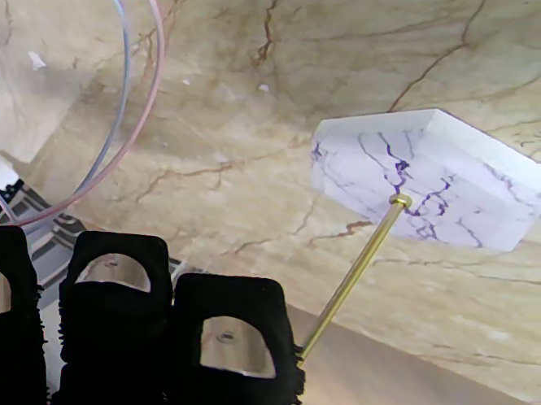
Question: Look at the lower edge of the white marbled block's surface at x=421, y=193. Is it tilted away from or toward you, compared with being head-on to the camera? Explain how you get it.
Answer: Normal (right, down, forward): (-0.46, 0.78, -0.42)
Result: away

